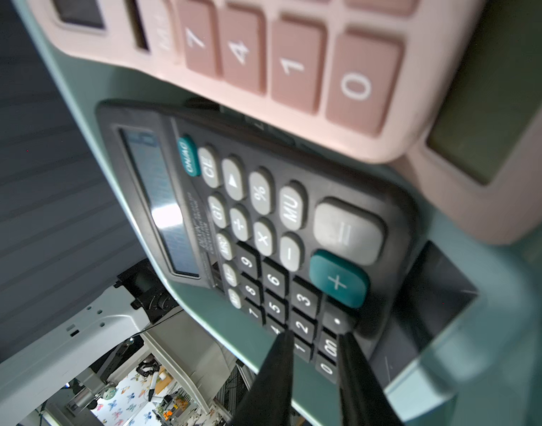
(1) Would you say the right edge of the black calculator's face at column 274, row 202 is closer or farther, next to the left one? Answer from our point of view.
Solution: Closer.
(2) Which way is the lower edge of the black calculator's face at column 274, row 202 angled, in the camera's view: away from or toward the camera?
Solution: Away.
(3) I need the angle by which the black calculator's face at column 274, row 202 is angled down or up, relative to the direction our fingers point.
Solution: Down by 3 degrees.
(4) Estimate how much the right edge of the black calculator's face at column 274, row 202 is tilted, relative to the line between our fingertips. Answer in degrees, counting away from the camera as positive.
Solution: -28
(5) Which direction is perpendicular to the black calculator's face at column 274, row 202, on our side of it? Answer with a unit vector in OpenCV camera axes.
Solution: [-0.62, 0.44, -0.65]
